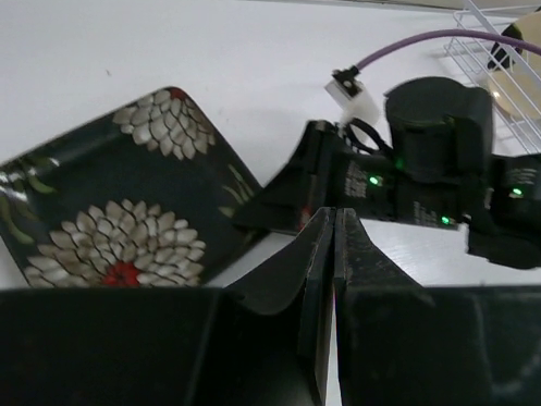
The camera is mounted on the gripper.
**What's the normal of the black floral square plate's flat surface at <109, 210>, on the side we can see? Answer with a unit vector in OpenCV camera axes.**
x=0.17, y=-0.38, z=-0.91

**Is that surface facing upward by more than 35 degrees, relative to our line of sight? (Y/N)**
N

